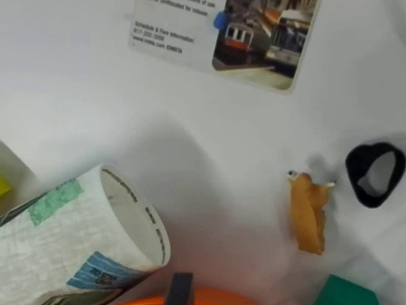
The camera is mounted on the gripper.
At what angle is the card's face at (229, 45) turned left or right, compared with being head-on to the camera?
7° left
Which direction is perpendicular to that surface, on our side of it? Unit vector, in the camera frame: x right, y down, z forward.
x=-0.17, y=0.23, z=-0.96
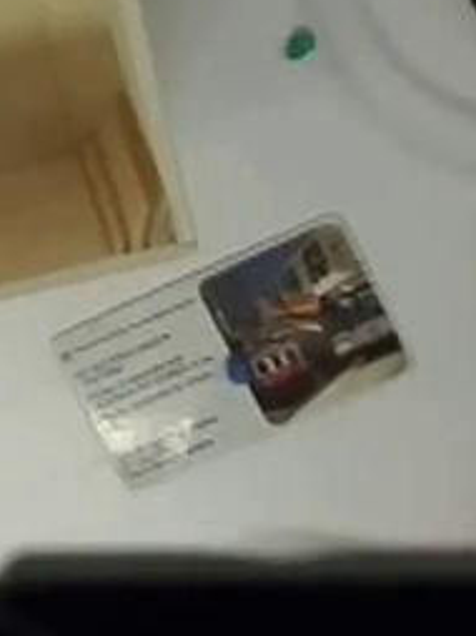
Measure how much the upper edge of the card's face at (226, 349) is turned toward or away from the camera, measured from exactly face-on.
31° toward
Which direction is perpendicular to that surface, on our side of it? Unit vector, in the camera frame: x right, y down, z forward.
x=0.19, y=0.49, z=-0.85
